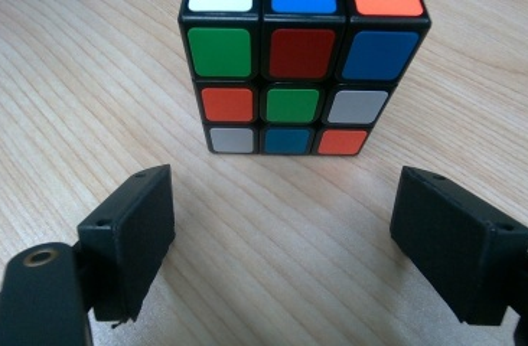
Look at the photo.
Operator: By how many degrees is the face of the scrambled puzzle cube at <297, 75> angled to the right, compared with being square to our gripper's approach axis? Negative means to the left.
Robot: -1
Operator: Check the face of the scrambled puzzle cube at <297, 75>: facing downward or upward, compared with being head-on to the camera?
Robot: down
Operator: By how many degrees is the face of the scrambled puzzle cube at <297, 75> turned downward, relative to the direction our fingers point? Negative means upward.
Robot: 43
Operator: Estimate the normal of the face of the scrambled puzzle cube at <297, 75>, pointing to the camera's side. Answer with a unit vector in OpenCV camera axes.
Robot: [0.00, 0.87, -0.49]
